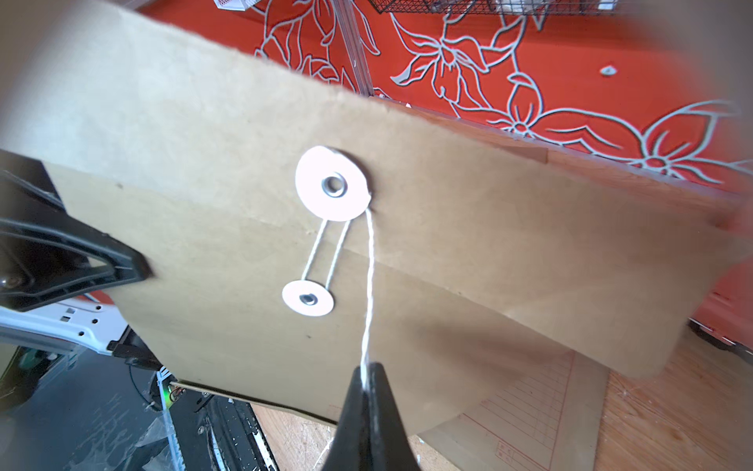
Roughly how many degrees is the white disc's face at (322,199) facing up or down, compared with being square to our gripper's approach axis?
down by 10°
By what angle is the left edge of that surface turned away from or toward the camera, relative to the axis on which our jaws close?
away by 11°
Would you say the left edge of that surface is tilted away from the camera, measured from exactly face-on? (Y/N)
Y
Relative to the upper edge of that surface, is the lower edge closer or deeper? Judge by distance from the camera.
deeper
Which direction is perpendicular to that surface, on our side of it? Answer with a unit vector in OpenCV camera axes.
(-0.17, 0.59, -0.79)
